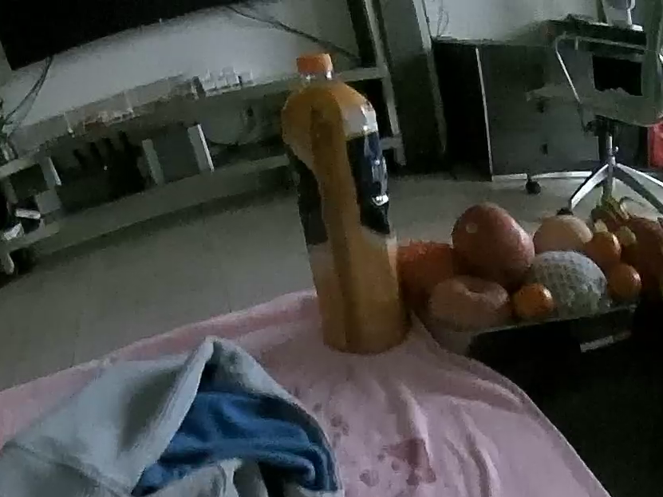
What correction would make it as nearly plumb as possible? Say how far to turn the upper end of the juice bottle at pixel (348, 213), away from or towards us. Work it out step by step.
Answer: Ends: upper (320, 76); lower (368, 353)
Axis, lower to upper (right, down, forward): (-0.14, -0.94, -0.32)
Up: (-0.14, -0.91, -0.38)
Result: turn it 4 degrees towards us
